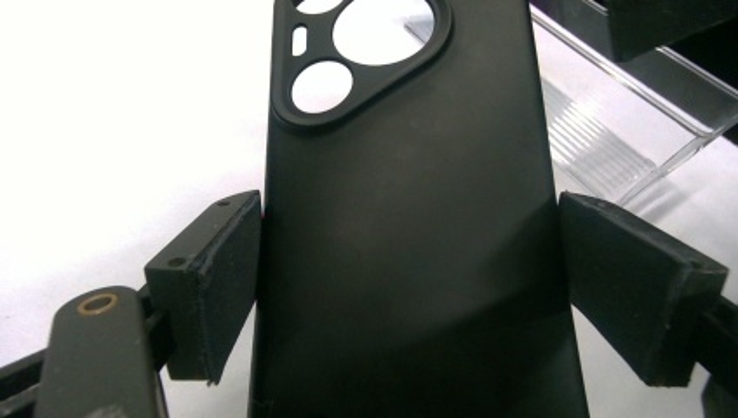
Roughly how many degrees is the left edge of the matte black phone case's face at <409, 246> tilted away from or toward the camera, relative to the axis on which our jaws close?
7° away from the camera.

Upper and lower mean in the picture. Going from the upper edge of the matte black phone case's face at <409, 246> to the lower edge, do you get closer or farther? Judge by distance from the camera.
Closer.

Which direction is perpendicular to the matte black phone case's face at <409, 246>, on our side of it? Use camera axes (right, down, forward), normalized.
x=-0.12, y=-0.25, z=-0.96

